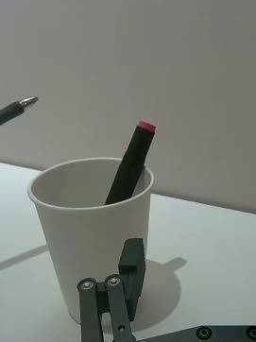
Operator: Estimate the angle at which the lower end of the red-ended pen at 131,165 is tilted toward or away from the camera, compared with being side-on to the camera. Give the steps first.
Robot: Ends: lower 114,207; upper 149,123
Axis, upper to lower (right, down, forward): x=-0.38, y=0.92, z=0.12
Result: Away by 6°
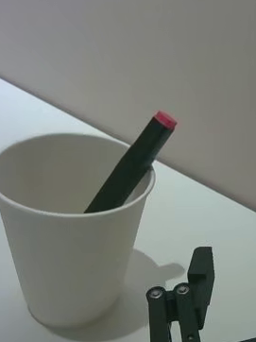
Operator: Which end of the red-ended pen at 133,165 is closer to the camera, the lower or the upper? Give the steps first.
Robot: Ends: lower 94,218; upper 170,116
Axis, upper to lower (right, down, forward): x=-0.55, y=0.79, z=0.25
Result: Upper
